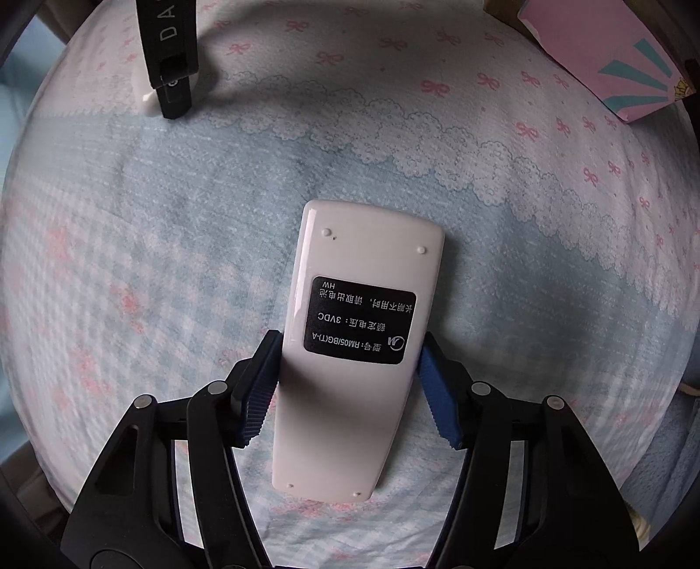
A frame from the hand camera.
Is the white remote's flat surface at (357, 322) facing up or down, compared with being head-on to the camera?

Down

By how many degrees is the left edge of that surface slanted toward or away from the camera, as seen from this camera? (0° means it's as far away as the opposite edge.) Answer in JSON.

{"direction": "toward", "degrees": 2}

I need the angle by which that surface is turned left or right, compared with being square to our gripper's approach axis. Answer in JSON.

{"direction": "left", "degrees": 1}

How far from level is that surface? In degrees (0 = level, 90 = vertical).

1°

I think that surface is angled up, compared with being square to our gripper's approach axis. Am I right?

Yes

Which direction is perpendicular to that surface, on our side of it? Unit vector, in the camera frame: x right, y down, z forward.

(0.00, 0.11, -0.99)

